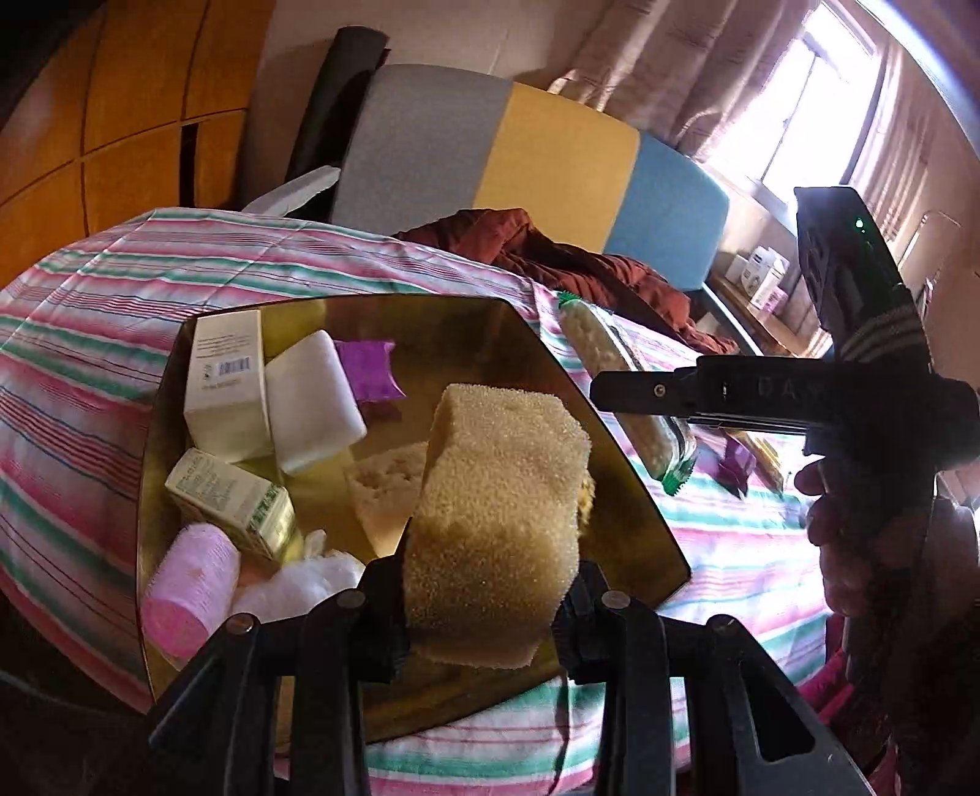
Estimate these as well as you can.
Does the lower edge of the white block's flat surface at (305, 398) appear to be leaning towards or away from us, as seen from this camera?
Towards
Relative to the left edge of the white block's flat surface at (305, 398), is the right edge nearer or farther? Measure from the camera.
Nearer
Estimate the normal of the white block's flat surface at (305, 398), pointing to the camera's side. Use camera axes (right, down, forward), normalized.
x=-0.11, y=-0.56, z=-0.82
